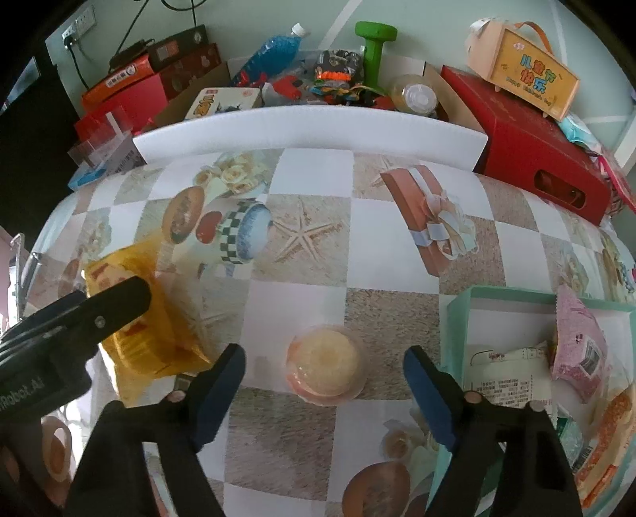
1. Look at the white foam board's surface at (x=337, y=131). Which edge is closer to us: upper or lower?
Upper.
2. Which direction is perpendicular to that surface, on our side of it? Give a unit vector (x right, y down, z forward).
(-0.11, 0.70, -0.71)
